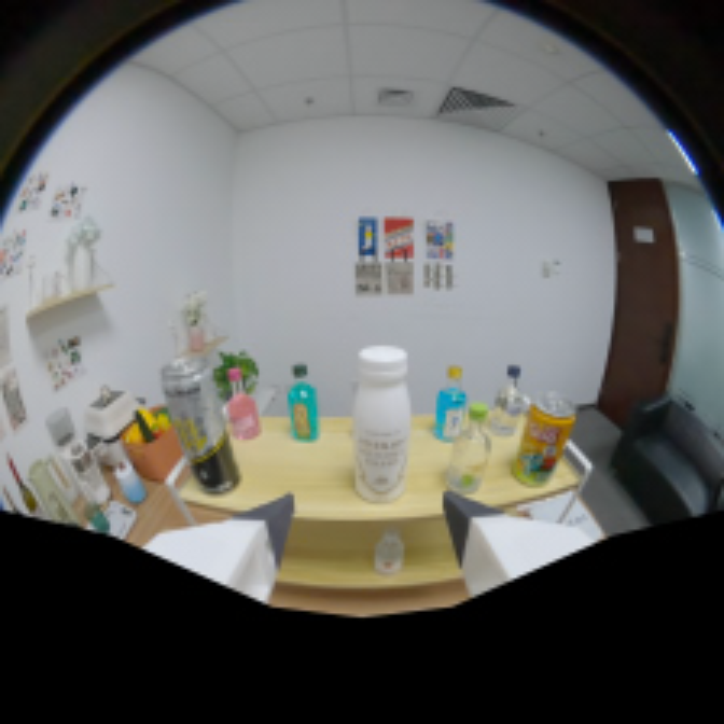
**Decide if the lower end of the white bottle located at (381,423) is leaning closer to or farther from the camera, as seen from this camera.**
Farther from the camera

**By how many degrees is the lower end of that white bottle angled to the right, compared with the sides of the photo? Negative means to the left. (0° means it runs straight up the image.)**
-2

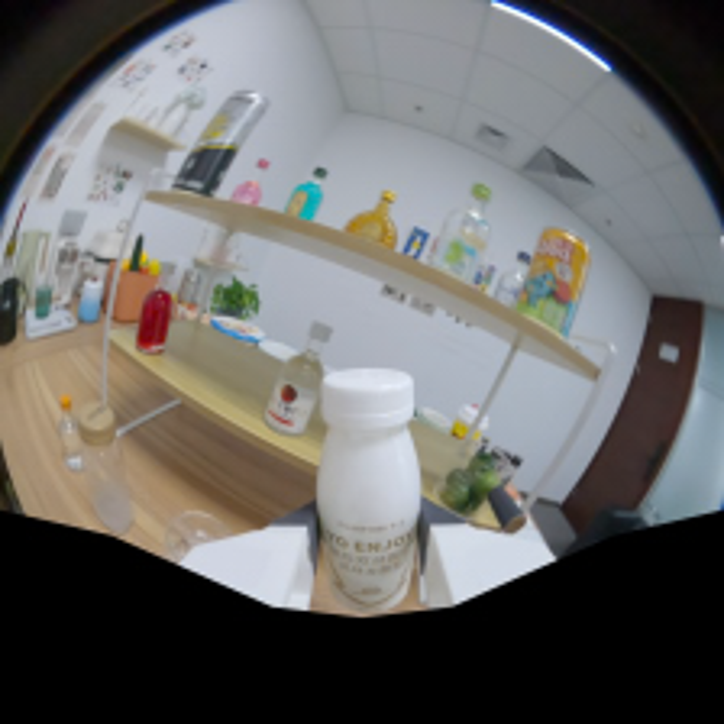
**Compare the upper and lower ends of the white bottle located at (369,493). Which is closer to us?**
The upper end

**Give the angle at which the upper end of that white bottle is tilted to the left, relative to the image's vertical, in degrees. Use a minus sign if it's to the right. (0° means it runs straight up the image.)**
4

